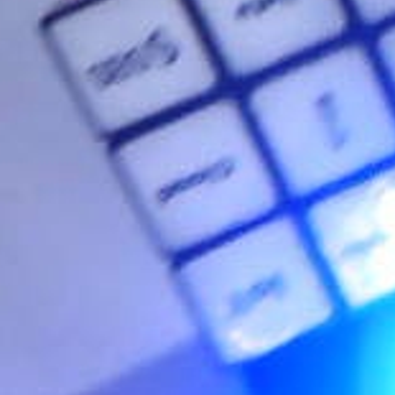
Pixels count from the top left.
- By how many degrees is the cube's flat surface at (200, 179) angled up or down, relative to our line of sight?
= Down by 23°
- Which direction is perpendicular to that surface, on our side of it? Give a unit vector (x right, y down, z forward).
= (-0.10, 0.40, -0.91)
